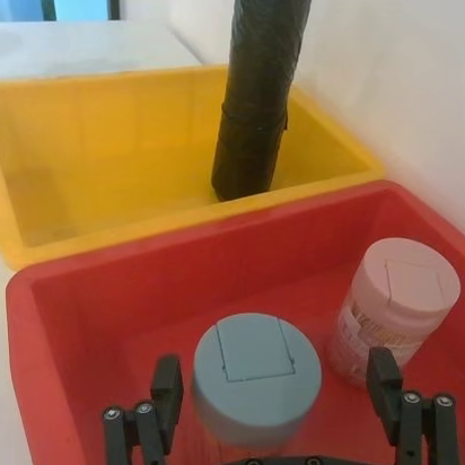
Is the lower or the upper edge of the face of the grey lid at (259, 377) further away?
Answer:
The upper edge
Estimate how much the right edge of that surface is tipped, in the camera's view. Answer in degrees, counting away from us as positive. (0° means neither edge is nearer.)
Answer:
7
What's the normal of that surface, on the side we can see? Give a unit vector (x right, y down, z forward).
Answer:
[0.07, -0.72, -0.69]
